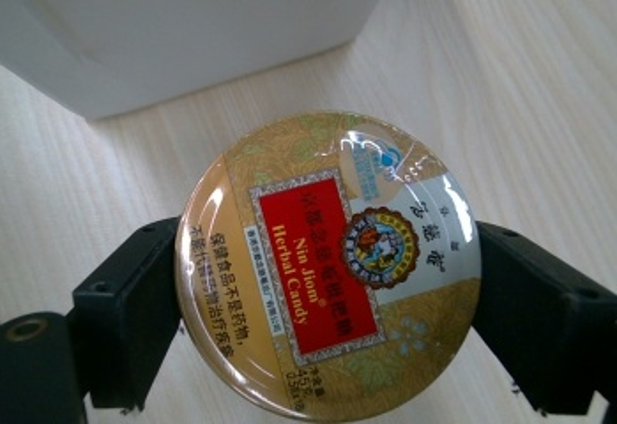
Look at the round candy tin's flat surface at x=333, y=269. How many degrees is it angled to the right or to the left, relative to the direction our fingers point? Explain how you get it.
Normal (right, down, forward): [0.12, -0.07, -0.99]
Fingers: [-0.06, -0.31, 0.95]
Result: Right by 3°.
